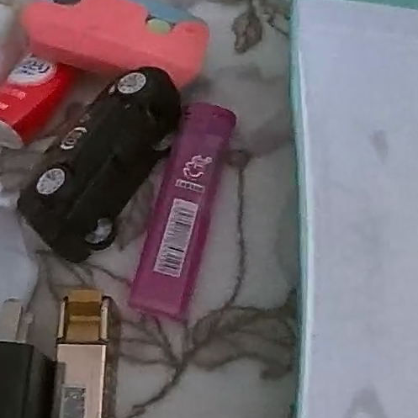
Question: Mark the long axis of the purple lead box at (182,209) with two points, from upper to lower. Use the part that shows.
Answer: (209,103) and (154,315)

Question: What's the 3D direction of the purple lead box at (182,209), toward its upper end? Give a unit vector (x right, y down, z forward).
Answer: (0.22, -0.89, 0.40)

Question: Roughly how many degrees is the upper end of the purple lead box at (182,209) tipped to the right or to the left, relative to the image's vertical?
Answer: 14 deg to the right

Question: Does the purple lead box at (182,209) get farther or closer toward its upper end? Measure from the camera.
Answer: farther

